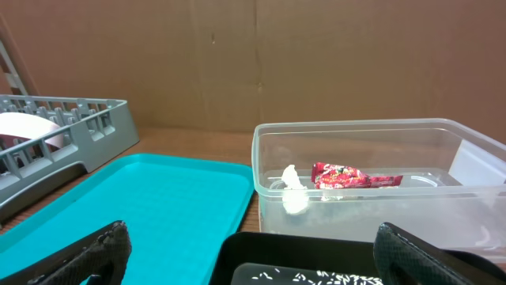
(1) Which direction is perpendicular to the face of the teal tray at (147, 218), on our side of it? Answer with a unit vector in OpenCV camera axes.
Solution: (-0.04, -0.90, -0.43)
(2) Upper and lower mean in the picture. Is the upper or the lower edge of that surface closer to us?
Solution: the lower edge
